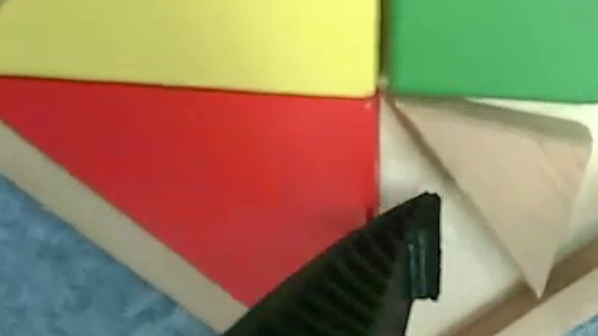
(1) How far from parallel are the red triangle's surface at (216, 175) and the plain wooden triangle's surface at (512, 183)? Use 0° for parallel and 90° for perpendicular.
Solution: 0 degrees
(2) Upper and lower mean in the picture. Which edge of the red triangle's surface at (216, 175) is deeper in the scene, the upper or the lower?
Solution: the lower edge
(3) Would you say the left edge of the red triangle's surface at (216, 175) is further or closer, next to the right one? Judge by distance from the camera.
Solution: further
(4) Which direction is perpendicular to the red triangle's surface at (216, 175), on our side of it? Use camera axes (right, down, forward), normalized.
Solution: [-0.24, 0.50, -0.83]
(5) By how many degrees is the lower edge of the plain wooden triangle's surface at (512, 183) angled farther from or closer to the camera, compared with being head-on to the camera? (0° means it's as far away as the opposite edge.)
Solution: farther from the camera by 32 degrees
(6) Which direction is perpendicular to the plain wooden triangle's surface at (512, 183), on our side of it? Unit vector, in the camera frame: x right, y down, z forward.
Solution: [-0.24, 0.50, -0.83]
